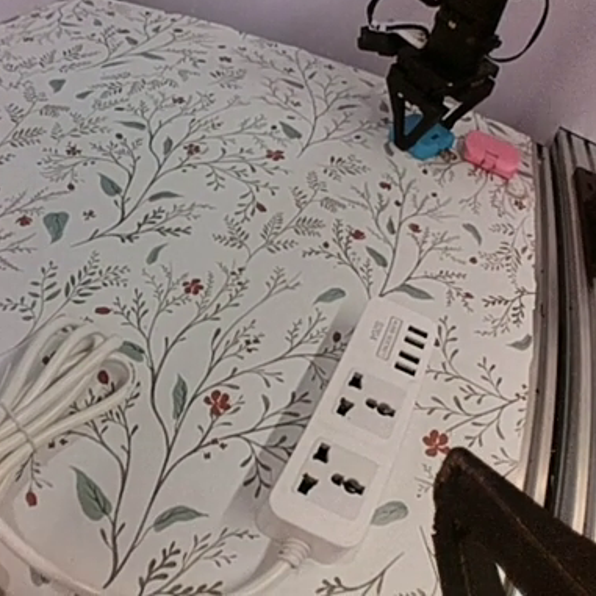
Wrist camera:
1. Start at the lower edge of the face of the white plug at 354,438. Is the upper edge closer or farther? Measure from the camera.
Farther
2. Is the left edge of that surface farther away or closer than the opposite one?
Closer
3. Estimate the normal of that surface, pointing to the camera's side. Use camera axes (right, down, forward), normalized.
(0.20, -0.65, -0.73)
